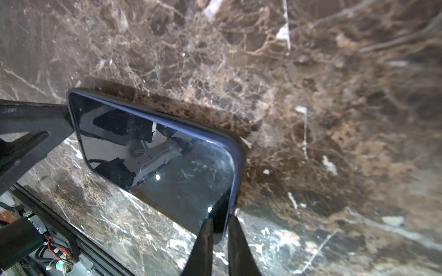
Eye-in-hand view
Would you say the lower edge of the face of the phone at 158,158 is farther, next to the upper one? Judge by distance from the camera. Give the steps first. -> Normal (right, down, forward): x=-0.41, y=0.37, z=-0.83
Result: Yes.
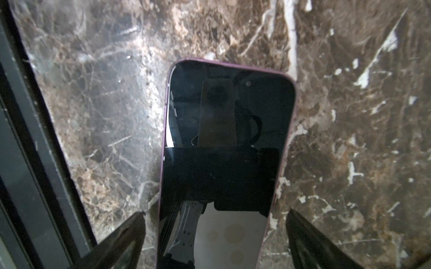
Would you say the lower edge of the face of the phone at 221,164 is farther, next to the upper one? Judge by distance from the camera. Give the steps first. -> Normal (right, down, forward): x=0.01, y=0.21, z=-0.98
Result: Yes.
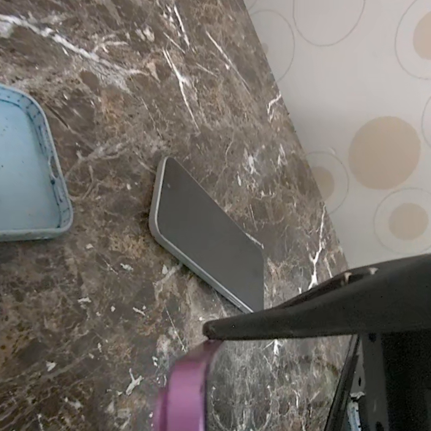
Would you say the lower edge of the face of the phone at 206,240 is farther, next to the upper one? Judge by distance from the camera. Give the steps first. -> Normal (right, down, forward): x=0.82, y=-0.31, z=-0.49
Result: No.
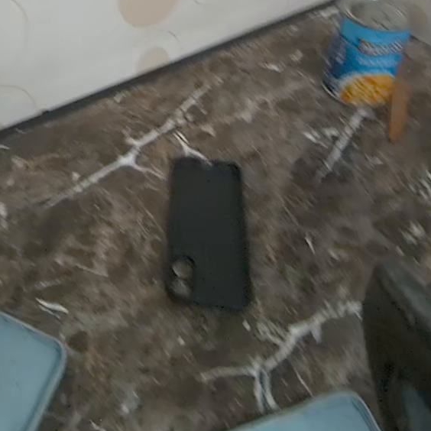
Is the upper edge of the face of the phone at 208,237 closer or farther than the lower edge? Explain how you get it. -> Normal (right, down, forward): x=0.12, y=-0.63, z=-0.77
Result: Farther.
